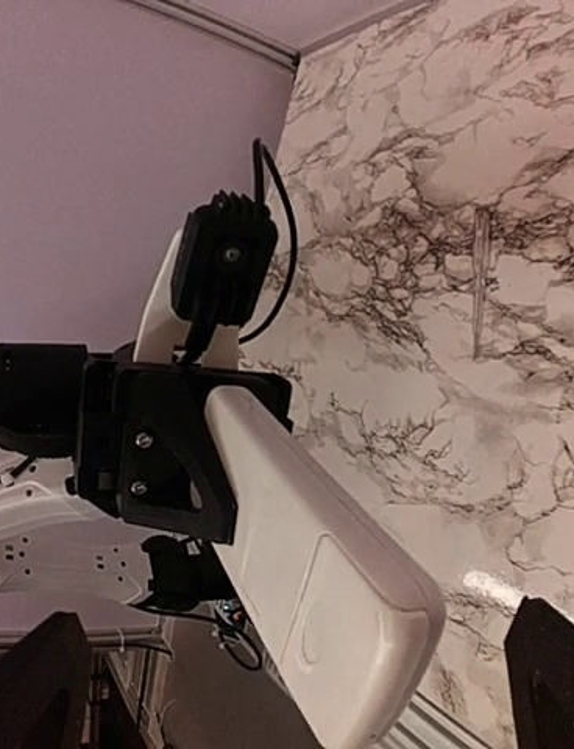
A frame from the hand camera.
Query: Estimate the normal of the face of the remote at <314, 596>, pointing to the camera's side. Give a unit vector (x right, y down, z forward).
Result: x=-0.88, y=-0.09, z=-0.46
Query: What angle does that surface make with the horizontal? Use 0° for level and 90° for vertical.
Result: 7 degrees
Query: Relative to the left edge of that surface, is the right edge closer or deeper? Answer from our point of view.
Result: closer
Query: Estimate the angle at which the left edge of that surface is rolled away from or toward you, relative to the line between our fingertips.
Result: 62 degrees away from me
